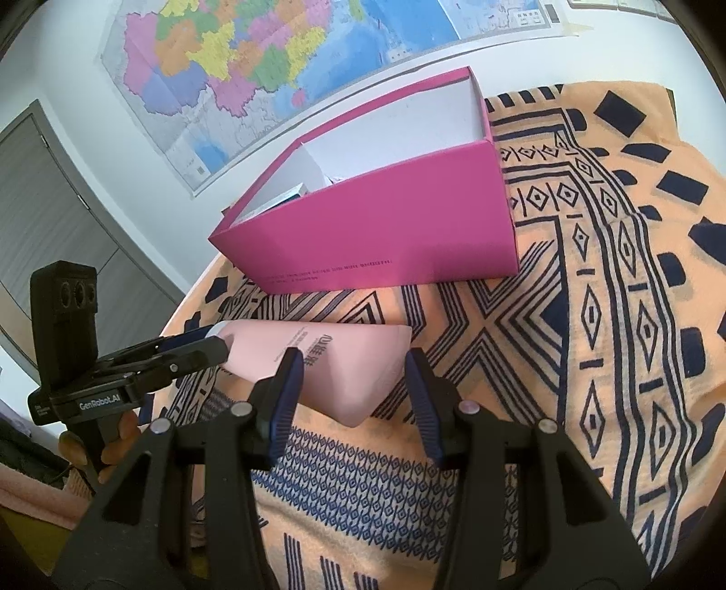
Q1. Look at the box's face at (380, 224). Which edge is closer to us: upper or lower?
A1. upper

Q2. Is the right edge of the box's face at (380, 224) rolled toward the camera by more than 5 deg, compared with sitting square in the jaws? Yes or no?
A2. yes

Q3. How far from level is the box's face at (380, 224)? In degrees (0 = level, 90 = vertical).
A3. 87 deg

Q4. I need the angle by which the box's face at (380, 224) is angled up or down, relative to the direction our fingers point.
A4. down by 42 deg

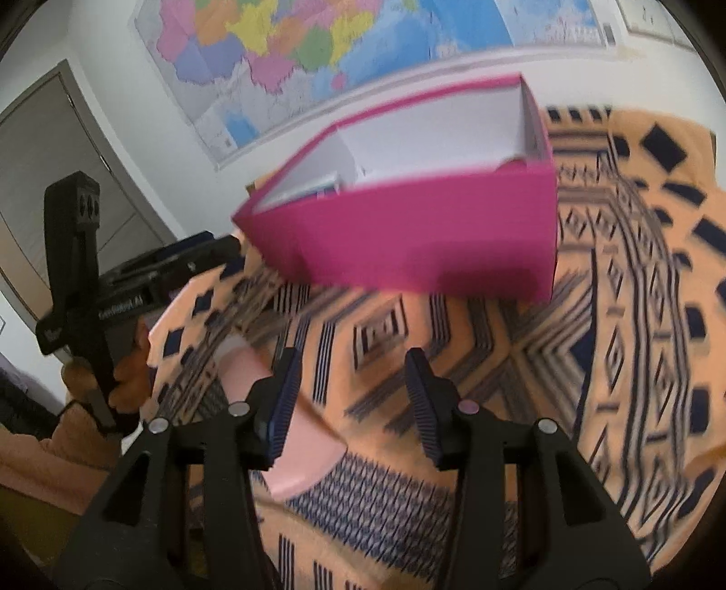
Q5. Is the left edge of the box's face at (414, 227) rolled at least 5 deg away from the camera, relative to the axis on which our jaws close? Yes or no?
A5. yes

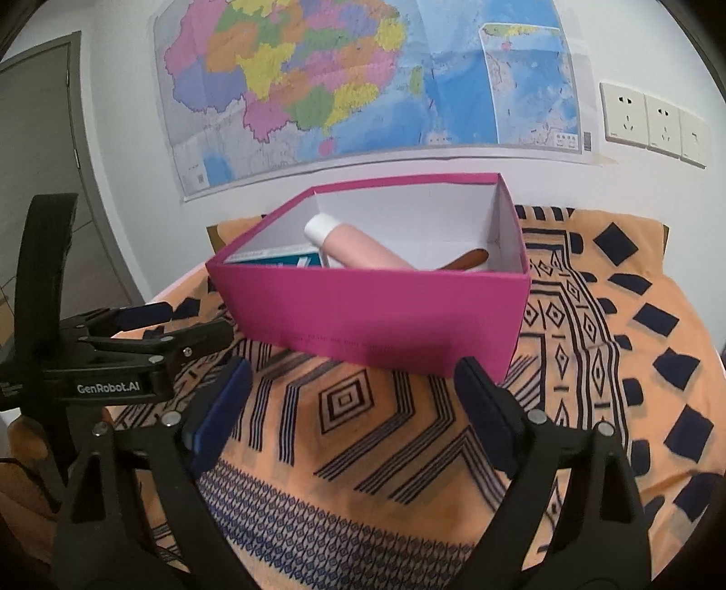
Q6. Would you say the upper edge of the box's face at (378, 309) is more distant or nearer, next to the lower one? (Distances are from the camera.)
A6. nearer

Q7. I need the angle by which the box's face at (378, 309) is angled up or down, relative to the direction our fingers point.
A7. down by 25 deg

